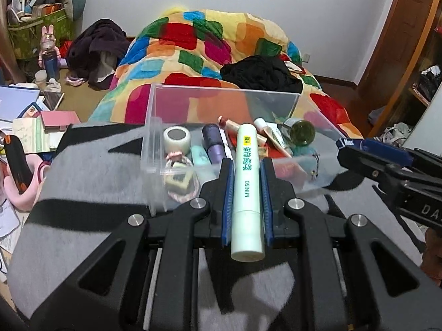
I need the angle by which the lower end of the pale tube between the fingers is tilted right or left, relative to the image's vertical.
0°

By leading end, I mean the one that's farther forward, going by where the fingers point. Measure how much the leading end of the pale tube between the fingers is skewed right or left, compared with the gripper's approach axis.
0°

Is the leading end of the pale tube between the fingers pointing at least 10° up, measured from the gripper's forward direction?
yes

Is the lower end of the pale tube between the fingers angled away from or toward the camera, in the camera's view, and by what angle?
toward by 36°

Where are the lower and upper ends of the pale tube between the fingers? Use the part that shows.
248,262 and 247,123

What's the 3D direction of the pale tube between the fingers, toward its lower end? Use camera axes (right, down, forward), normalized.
x=-0.09, y=0.77, z=-0.63

